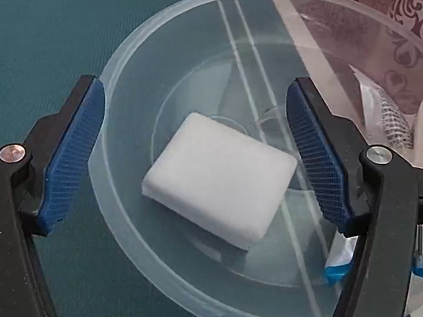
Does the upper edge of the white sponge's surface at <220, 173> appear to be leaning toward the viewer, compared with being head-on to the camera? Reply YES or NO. NO
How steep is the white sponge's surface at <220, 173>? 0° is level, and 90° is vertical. 1°
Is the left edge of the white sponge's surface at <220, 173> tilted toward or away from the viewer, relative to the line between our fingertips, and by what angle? 4° toward
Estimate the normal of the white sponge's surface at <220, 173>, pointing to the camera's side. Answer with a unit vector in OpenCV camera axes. (0.12, -0.46, -0.88)
